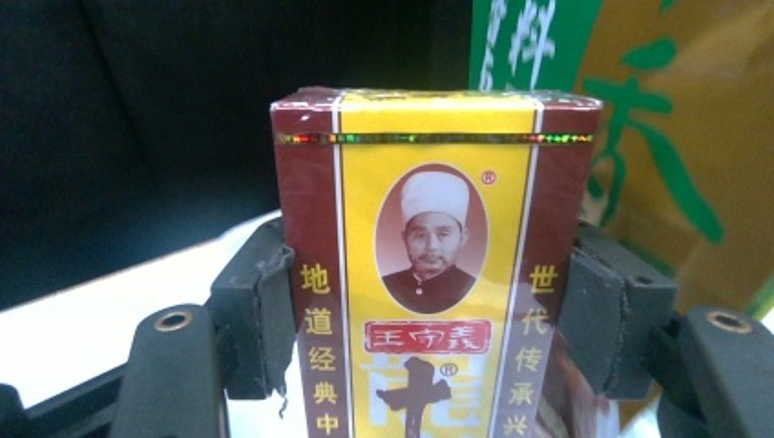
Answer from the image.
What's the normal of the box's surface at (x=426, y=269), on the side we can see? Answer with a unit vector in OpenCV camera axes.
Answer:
x=0.00, y=0.35, z=-0.94
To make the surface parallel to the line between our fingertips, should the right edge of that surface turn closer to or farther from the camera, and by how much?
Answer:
0°
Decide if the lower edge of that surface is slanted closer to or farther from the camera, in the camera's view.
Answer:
farther
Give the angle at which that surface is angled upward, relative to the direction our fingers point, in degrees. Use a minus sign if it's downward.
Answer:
-3
